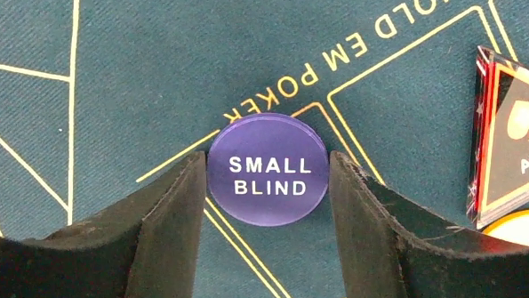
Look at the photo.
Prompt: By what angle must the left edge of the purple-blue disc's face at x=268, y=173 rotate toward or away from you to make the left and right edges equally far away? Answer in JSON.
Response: {"turn": "toward", "degrees": 2}

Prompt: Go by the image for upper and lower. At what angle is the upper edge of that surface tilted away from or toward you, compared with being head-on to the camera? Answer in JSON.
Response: {"direction": "toward", "degrees": 25}

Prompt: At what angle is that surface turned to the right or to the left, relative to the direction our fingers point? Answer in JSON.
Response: {"direction": "left", "degrees": 2}

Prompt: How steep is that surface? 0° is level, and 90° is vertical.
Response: 4 degrees

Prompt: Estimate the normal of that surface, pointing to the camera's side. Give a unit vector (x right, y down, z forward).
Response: x=-0.04, y=0.37, z=-0.93

